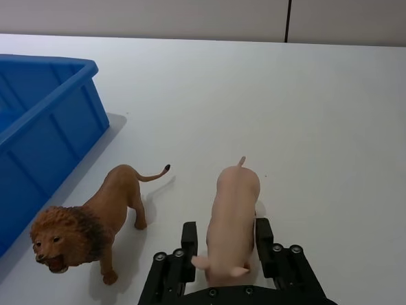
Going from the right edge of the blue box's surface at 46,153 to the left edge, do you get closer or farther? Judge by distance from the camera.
closer
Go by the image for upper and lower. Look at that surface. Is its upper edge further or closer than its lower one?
closer
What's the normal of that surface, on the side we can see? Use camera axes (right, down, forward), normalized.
[0.96, 0.19, -0.22]
